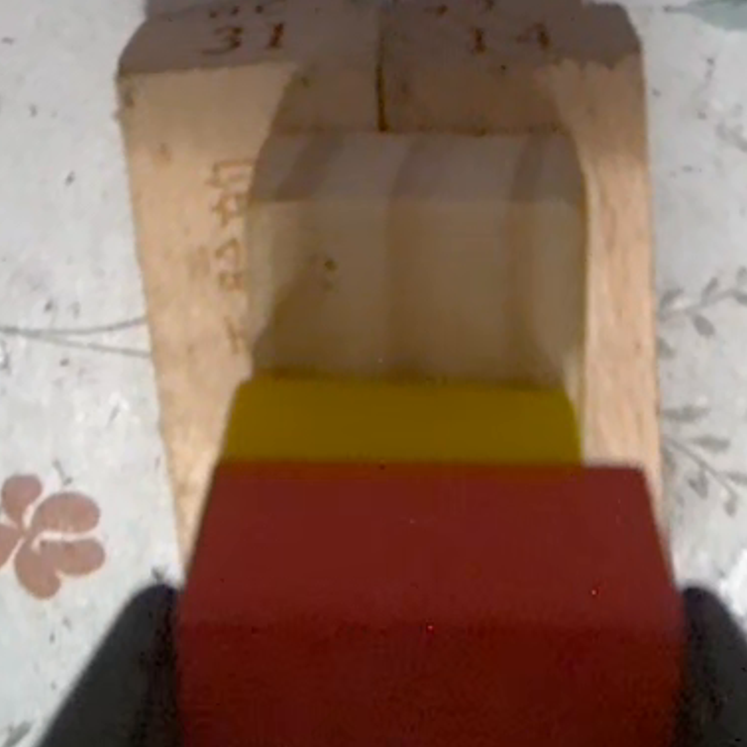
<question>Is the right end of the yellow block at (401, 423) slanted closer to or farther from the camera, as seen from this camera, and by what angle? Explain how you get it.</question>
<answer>Ends: right (579, 430); left (223, 416)
Axis, left to right (right, down, forward): [1.00, 0.04, -0.08]
Result: closer by 4°</answer>
